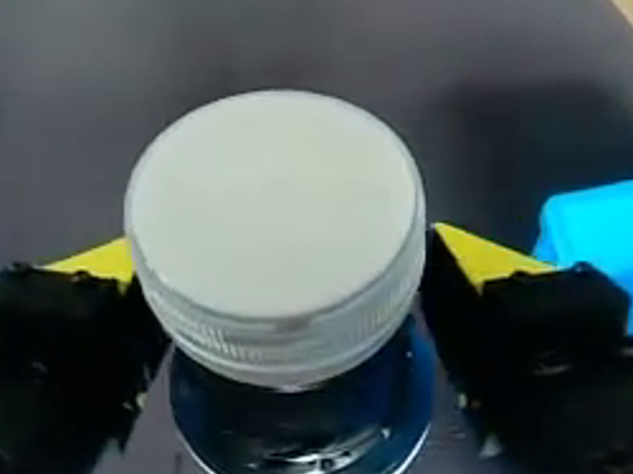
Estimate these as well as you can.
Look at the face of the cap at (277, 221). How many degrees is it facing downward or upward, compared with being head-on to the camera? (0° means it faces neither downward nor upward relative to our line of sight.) Up by 27 degrees.
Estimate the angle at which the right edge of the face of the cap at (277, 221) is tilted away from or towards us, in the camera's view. Towards by 4 degrees.
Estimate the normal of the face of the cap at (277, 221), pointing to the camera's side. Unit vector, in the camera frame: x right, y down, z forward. (0.00, -0.42, -0.91)
